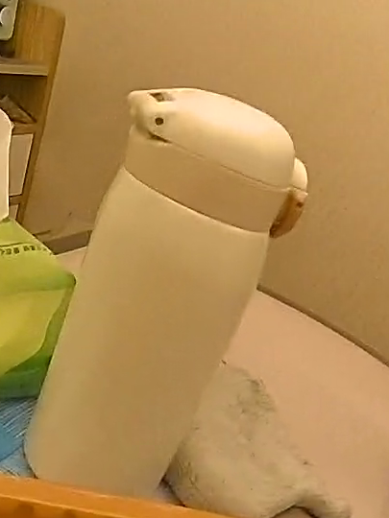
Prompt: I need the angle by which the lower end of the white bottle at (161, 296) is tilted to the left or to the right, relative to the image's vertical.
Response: 22° to the left

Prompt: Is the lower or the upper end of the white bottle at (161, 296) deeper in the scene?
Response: the lower end

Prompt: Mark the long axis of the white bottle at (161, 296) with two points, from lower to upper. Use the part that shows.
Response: (74, 494) and (232, 97)

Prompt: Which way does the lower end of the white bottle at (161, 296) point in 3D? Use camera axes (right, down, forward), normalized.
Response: [-0.39, 0.87, 0.29]

